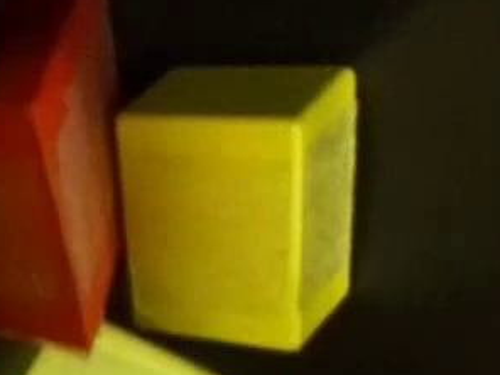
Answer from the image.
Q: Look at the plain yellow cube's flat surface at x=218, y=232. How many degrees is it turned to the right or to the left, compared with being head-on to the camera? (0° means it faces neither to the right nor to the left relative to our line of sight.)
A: 20° left.
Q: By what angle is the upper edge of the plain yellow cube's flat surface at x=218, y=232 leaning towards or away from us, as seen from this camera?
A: 26° towards.
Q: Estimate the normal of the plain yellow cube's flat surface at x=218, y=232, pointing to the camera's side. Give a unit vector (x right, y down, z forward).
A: (-0.29, 0.39, -0.87)
